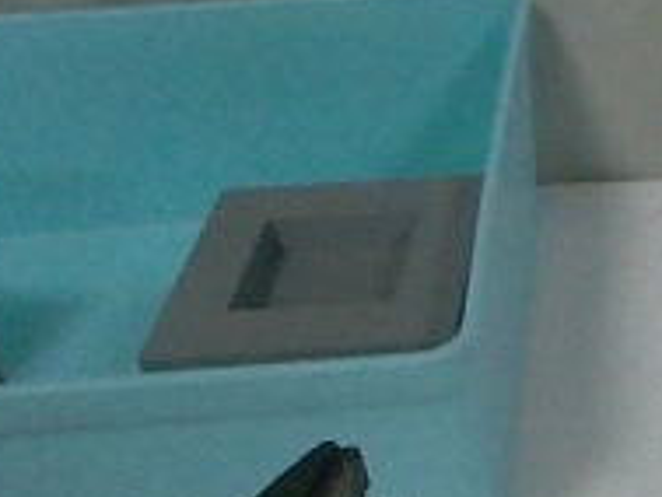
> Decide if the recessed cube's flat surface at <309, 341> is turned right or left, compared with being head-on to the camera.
left
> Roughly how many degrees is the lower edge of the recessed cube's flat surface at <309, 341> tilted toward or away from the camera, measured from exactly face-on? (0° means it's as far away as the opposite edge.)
toward the camera by 53°
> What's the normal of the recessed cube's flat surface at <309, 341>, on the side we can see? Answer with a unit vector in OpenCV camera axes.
(-0.18, -0.82, -0.54)
